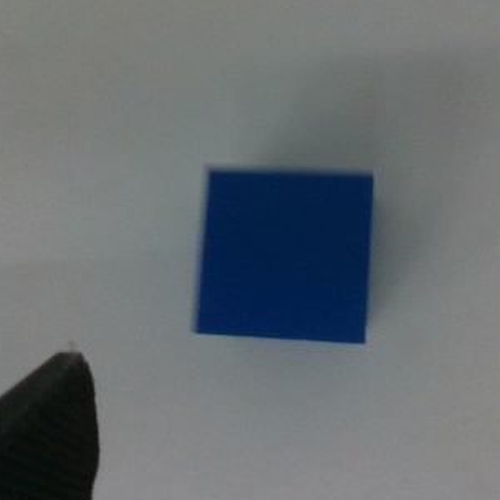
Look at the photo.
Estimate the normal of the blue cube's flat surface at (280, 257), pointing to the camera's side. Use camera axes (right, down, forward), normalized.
(-0.12, -0.08, -0.99)
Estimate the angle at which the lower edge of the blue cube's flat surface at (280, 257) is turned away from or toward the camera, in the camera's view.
Toward by 4°.
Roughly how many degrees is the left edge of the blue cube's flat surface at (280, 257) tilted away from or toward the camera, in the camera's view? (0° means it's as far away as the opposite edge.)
Away by 5°.
